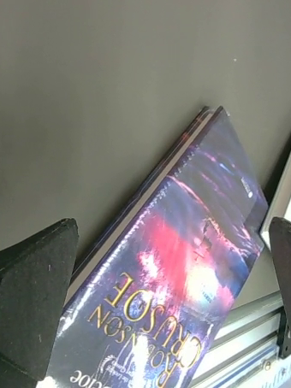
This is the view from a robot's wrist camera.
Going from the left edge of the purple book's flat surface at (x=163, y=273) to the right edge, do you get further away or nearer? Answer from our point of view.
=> further away
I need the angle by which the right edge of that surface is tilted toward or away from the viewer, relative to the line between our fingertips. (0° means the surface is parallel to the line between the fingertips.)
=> 45 degrees away from the viewer
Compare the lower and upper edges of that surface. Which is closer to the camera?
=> the upper edge
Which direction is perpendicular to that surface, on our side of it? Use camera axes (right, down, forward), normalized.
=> [0.64, 0.14, -0.76]
